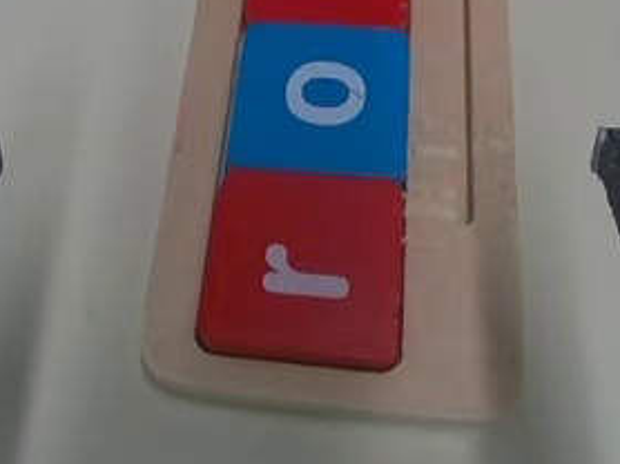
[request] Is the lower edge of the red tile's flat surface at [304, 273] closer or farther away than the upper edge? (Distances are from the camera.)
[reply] closer
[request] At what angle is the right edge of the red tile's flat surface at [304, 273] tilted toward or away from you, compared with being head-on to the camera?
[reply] 2 degrees toward
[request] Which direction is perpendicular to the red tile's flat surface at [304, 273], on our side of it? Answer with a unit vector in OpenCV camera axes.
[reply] [-0.03, -0.35, -0.94]
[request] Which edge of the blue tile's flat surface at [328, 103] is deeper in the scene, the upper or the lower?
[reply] upper
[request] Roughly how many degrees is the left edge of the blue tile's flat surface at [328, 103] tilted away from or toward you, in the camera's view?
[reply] 1 degree away
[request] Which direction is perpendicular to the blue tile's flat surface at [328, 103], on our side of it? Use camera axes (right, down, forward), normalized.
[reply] [-0.02, -0.38, -0.93]
